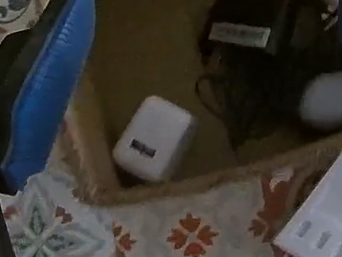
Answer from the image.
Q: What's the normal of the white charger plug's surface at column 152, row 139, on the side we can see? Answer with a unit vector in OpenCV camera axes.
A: (-0.07, -0.01, -1.00)
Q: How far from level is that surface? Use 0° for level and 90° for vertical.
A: 9 degrees
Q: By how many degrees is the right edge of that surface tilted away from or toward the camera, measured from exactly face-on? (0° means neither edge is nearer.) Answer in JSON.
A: {"direction": "toward", "degrees": 6}
